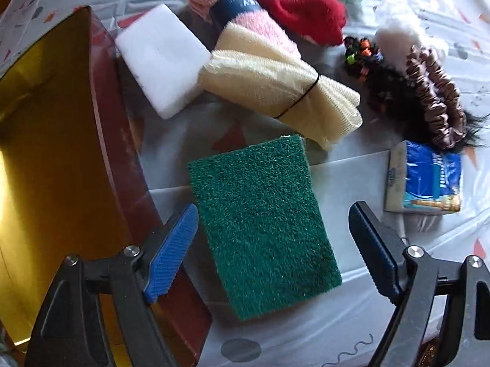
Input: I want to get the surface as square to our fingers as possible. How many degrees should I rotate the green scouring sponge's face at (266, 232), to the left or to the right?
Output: Turn it 8 deg to the left
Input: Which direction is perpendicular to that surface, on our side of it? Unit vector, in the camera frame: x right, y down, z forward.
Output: [0.02, -0.07, -1.00]
